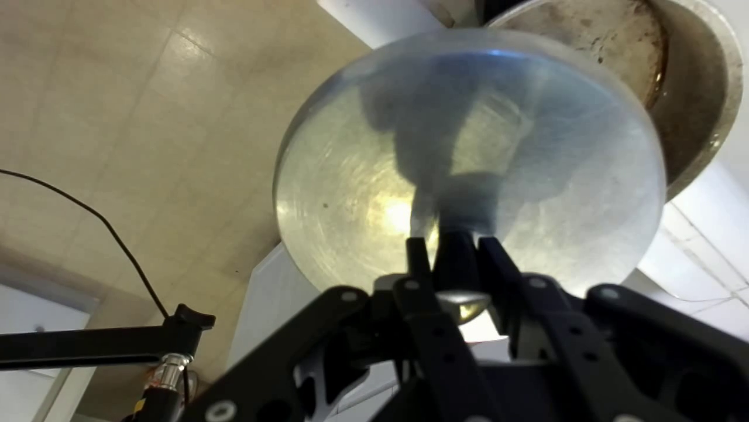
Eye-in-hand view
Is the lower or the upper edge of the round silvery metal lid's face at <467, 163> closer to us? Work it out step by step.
Normal (right, down, forward): [-0.09, 0.59, -0.80]
Result: upper
